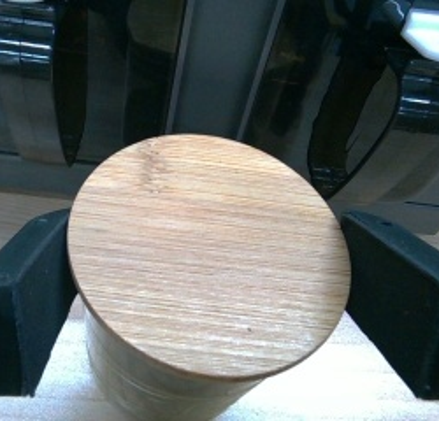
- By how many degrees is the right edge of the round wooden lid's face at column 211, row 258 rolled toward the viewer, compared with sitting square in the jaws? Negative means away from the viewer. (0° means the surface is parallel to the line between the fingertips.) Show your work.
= Normal (right, down, forward): (0.23, -0.62, -0.75)
Line between the fingertips: (0.99, 0.01, 0.13)
Result: -8
